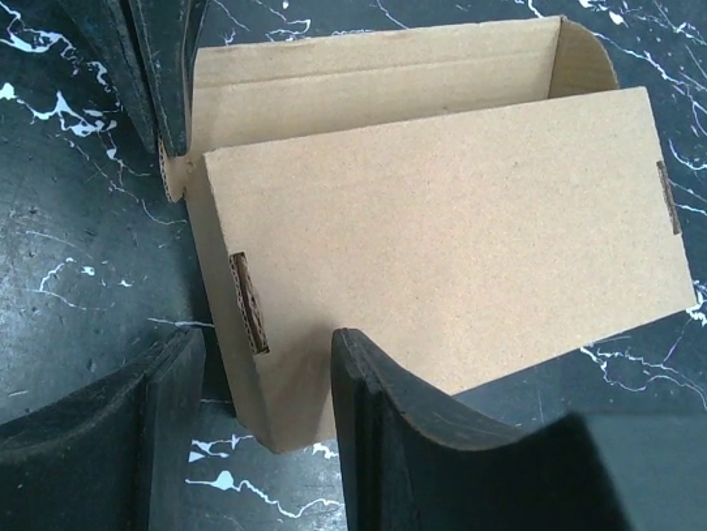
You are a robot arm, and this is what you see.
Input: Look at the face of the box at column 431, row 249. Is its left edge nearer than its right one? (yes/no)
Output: Yes.
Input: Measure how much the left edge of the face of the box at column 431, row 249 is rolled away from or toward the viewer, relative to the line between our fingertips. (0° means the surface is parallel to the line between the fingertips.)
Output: Toward by 16 degrees.
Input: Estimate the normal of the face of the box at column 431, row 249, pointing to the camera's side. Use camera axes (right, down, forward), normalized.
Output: [0.42, -0.06, -0.90]
